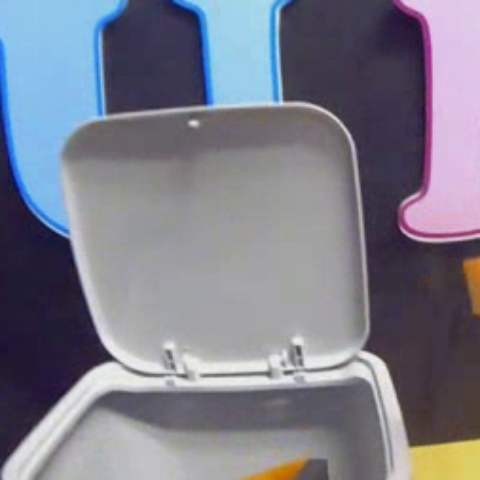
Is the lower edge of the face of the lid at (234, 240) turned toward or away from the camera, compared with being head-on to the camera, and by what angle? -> 22 degrees away from the camera
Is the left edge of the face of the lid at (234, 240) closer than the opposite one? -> no
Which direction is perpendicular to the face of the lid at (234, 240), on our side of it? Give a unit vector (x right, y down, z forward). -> (-0.12, 0.37, -0.92)
